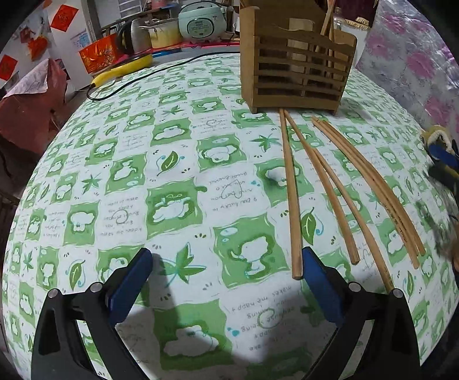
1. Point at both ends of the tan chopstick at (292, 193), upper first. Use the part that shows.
(279, 108) and (295, 279)
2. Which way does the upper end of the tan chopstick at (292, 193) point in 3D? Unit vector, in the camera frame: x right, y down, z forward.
x=0.11, y=-0.81, z=0.57
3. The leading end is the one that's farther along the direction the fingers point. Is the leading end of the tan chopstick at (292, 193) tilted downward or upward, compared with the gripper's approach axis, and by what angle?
Upward by 43 degrees
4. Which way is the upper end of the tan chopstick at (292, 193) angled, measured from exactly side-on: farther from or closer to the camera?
Farther from the camera
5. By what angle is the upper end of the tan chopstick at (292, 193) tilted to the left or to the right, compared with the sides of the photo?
To the left by 6 degrees
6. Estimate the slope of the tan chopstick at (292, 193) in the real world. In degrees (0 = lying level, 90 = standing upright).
1 degree
